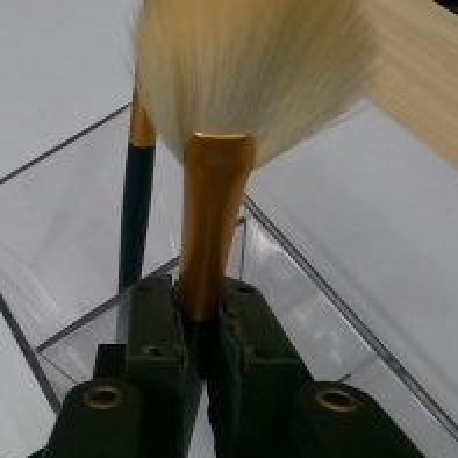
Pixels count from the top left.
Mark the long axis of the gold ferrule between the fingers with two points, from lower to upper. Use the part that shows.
(197, 320) and (219, 133)
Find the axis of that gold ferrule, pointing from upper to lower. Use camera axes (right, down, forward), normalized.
(-0.12, 0.86, 0.50)
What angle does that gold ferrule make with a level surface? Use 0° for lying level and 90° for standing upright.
60°
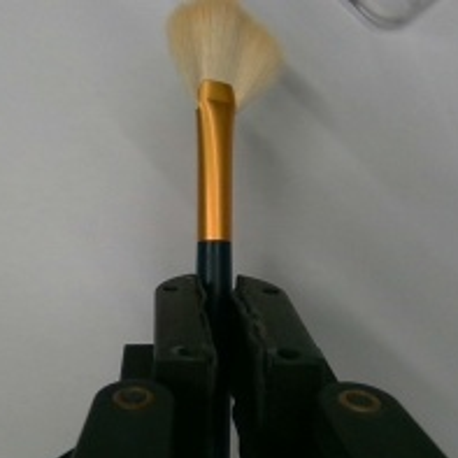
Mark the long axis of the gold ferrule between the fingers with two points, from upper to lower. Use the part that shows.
(214, 79) and (219, 240)
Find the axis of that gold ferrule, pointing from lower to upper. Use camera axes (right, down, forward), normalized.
(-0.03, -0.99, 0.12)
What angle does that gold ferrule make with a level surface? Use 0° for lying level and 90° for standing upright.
9°
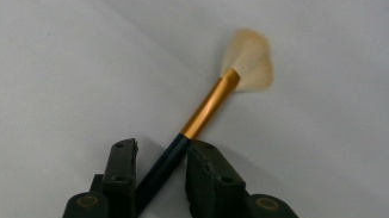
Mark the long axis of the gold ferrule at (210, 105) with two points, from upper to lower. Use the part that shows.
(236, 71) and (185, 136)
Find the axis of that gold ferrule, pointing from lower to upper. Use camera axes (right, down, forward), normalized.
(0.56, -0.72, 0.40)
